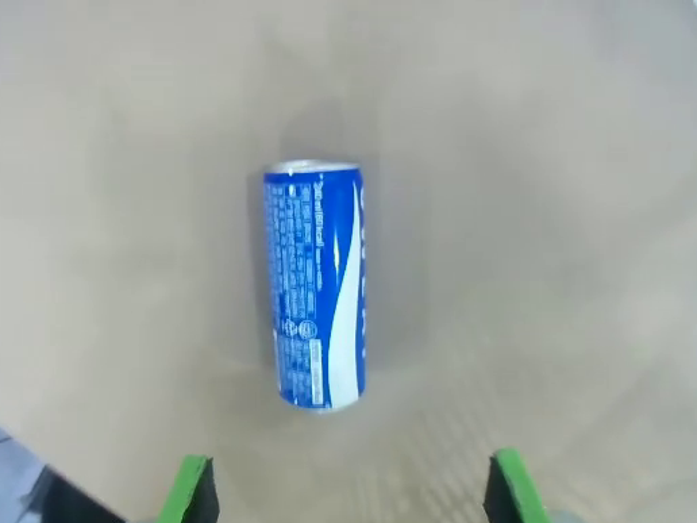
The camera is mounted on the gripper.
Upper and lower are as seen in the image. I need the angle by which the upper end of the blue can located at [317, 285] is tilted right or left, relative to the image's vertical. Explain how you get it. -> Ends: upper [311, 161]; lower [323, 409]
Result: 3° left.
